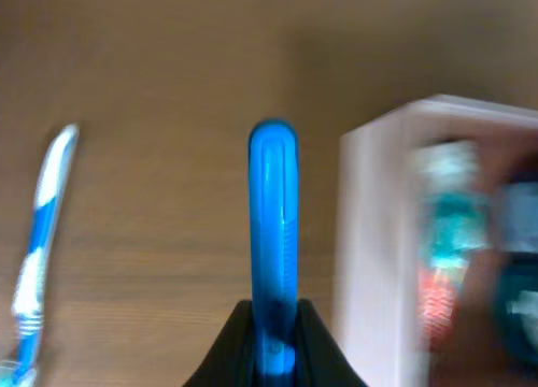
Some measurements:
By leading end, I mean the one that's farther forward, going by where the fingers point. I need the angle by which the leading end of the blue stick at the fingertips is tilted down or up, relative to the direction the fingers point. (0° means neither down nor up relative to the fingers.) 73 degrees up
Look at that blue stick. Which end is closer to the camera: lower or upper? upper
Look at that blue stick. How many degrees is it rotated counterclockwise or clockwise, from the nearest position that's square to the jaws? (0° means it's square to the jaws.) 1 degree counterclockwise
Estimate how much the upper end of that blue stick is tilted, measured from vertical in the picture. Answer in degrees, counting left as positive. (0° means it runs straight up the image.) 0
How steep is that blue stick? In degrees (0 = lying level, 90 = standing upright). 11 degrees
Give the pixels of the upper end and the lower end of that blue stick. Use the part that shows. (274, 120) and (275, 386)
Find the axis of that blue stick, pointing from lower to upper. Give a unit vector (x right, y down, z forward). x=0.00, y=-0.99, z=-0.16
